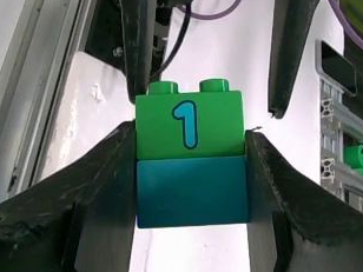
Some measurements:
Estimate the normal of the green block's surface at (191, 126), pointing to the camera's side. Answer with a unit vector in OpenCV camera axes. (-0.03, -0.10, -1.00)
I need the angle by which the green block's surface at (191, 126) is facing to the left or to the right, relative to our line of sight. 0 degrees
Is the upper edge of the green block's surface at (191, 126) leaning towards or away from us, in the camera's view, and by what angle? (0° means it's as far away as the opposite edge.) 7 degrees away from us
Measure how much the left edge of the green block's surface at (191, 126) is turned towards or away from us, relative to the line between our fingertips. 2 degrees towards us
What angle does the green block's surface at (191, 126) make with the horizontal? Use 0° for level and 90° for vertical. 44 degrees
